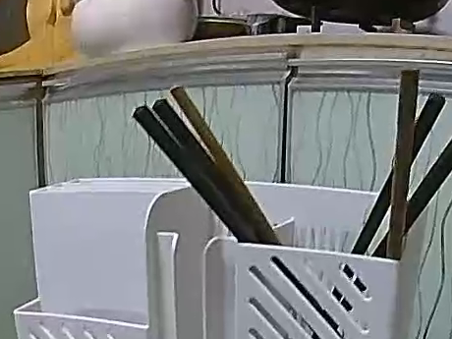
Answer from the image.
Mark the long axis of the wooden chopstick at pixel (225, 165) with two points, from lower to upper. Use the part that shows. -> (275, 246) and (174, 86)
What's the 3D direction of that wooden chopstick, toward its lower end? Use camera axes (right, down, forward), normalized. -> (0.52, 0.85, 0.10)
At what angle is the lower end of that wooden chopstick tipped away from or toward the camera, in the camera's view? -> 5° away from the camera
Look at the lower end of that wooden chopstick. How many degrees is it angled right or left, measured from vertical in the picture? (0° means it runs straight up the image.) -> 33° right
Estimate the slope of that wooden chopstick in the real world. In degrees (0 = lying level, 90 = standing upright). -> 58°
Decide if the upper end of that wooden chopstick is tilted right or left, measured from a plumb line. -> left
